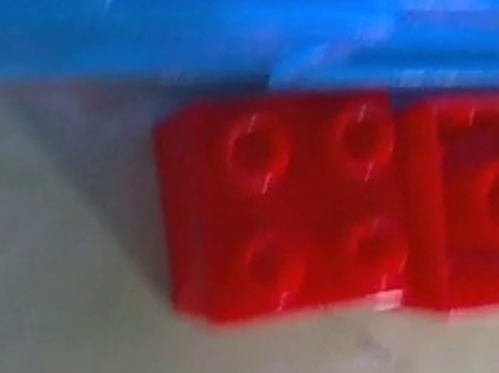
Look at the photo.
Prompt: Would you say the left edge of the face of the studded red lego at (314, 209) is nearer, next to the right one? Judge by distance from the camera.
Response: yes

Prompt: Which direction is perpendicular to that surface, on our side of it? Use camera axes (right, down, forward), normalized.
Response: [0.30, -0.04, -0.95]

